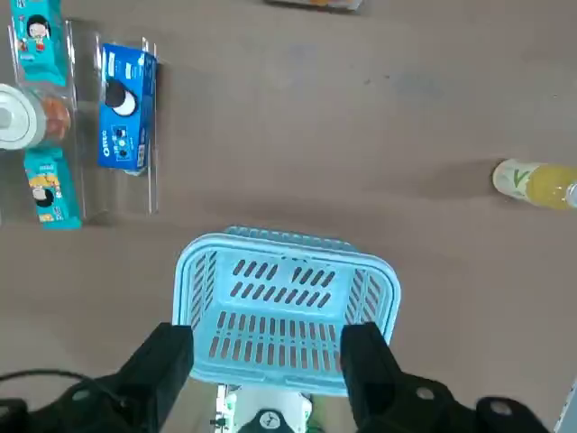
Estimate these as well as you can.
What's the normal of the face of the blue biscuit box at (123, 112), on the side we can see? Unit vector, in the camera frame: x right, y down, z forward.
x=0.00, y=0.24, z=-0.97
